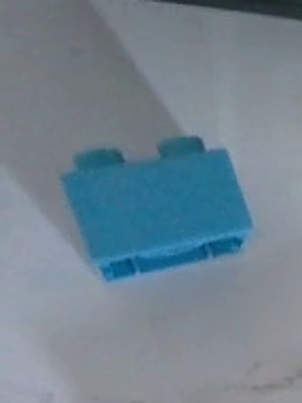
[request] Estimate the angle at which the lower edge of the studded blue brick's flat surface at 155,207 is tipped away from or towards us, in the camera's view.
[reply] 13 deg towards
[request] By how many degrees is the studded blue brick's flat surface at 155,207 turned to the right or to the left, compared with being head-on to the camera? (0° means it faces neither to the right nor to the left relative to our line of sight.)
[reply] 1 deg left
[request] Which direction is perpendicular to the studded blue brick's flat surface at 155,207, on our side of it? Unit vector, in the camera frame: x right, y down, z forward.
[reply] x=-0.01, y=-0.23, z=-0.97
